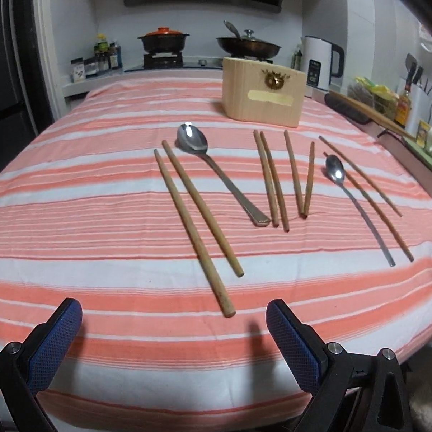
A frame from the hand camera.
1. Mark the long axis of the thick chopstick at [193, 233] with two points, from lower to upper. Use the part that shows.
[230, 317] and [153, 150]
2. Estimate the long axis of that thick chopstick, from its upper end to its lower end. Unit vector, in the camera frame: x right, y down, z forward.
[0.39, 0.64, -0.67]
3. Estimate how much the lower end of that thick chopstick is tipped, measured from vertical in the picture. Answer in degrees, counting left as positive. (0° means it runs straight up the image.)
-25
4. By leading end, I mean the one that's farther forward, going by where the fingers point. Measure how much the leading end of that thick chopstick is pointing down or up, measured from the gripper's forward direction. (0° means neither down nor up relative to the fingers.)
up by 31°
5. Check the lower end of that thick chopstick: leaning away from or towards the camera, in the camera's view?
towards the camera
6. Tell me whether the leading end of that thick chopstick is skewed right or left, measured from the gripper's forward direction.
left
